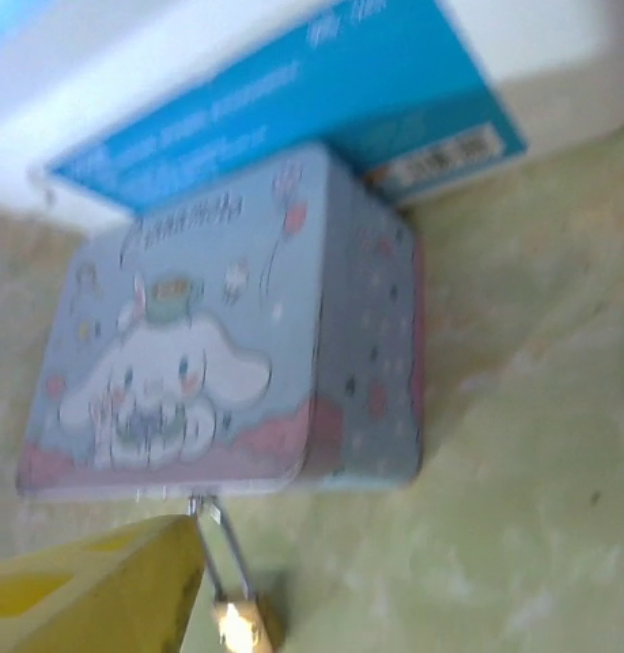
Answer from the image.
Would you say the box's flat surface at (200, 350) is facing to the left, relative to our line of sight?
Yes.
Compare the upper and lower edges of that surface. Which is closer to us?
The lower edge.
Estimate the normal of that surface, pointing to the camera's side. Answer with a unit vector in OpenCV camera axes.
(-0.65, -0.28, -0.70)
